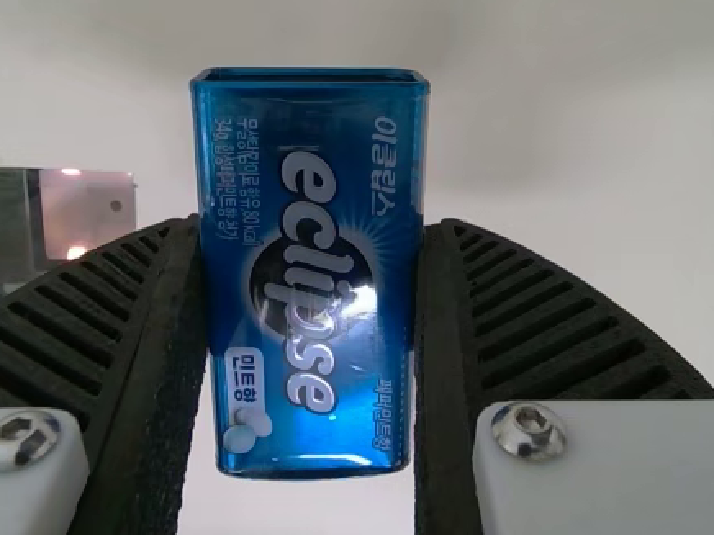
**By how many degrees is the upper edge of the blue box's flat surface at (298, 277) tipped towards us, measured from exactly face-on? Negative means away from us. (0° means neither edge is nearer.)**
20

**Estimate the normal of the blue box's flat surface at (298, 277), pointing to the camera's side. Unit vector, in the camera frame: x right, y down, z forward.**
[0.01, 0.33, -0.94]

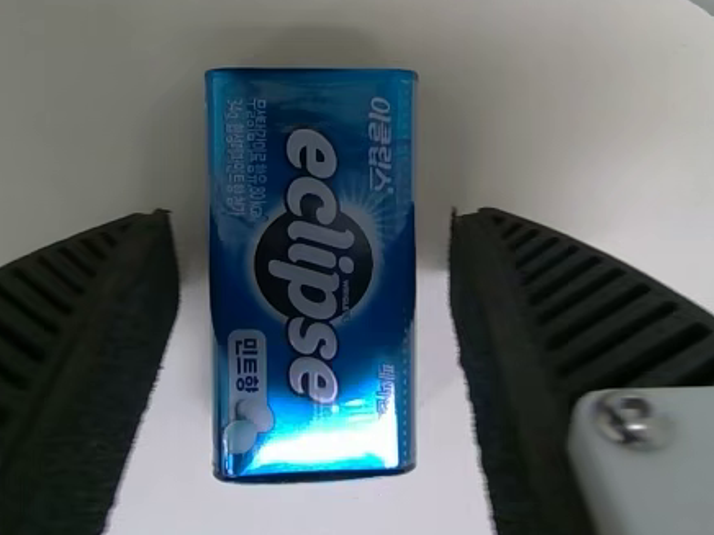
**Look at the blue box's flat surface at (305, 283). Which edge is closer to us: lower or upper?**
upper

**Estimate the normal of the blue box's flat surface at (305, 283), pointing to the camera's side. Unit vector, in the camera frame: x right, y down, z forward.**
[0.08, 0.21, -0.98]

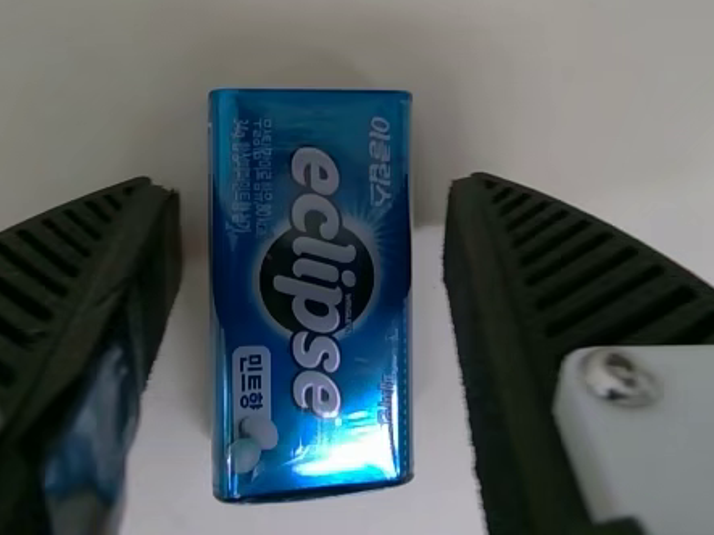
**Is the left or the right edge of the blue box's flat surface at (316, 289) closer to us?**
left

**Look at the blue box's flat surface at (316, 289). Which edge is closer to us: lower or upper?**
upper

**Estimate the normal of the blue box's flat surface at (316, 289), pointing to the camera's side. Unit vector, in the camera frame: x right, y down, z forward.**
[0.21, 0.20, -0.96]

